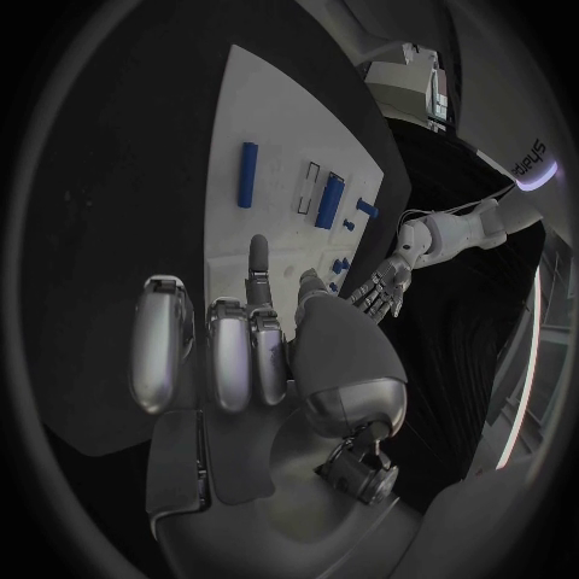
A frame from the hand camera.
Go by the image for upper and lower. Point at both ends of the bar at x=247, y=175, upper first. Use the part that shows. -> x=250, y=142 and x=244, y=208
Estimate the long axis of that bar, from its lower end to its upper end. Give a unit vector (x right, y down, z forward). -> (0.19, -0.81, -0.55)
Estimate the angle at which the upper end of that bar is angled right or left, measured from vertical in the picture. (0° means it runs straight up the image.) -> 5° right.
